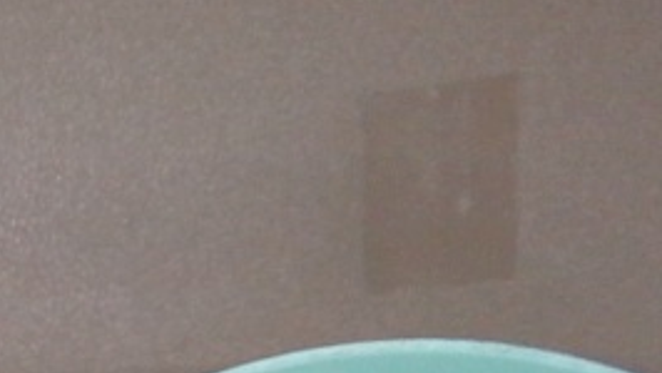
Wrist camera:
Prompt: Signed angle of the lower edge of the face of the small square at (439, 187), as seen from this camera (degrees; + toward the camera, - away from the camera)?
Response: 6

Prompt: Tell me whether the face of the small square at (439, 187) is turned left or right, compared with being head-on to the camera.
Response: right

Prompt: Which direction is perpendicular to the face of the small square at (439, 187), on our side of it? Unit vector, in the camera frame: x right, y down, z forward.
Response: x=0.39, y=-0.11, z=-0.91

